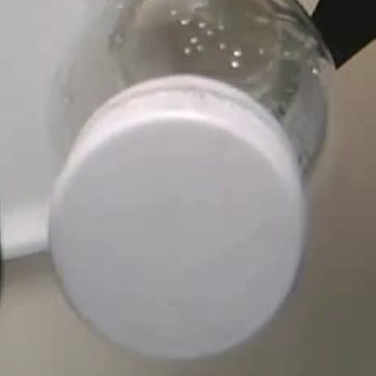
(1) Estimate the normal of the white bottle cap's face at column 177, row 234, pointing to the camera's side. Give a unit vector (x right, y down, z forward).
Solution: (-0.07, 0.18, -0.98)
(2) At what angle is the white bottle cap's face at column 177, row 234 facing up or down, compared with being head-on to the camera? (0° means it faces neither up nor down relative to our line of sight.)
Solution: down by 13°
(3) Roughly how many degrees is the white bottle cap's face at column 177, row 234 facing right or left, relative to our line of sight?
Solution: left by 5°
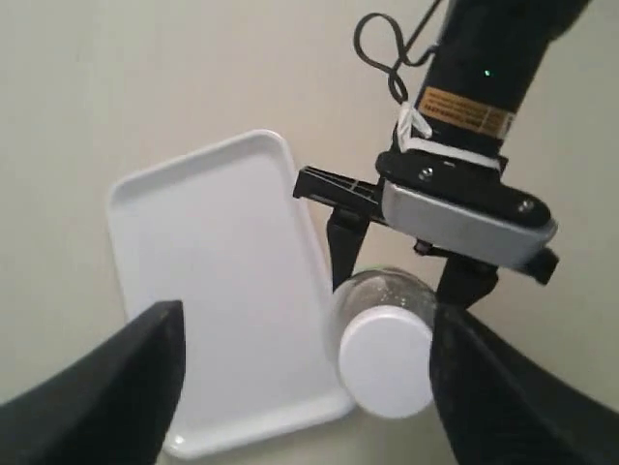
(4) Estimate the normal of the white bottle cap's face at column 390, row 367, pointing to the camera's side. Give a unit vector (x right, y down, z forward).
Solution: (-0.17, -0.17, -0.97)
